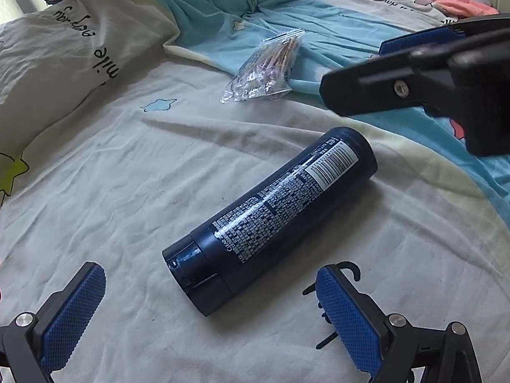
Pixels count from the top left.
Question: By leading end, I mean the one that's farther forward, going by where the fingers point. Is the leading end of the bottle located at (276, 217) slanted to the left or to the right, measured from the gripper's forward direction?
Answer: To the right.

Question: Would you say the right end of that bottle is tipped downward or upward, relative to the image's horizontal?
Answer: Upward.

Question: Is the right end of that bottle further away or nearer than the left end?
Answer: Further away.

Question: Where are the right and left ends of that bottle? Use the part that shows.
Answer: (365, 138) and (182, 289)

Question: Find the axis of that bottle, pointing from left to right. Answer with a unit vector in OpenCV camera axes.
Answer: (0.76, -0.58, 0.28)

